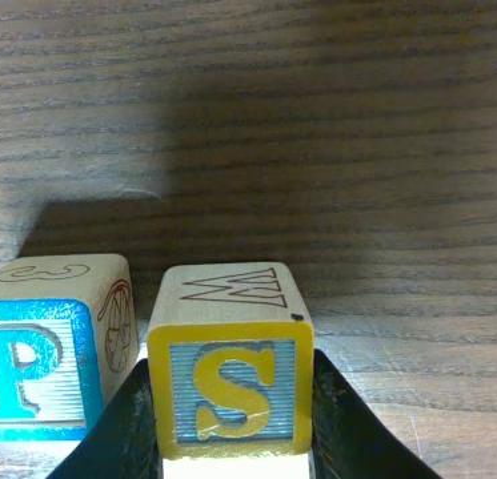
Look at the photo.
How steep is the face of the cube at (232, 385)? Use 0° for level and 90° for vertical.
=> 2 deg
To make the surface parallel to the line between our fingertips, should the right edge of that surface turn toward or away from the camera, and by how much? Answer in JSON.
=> {"turn": "away", "degrees": 1}
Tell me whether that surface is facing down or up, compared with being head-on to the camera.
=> Down
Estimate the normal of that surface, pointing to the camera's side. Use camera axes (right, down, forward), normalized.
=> x=0.04, y=0.20, z=-0.98
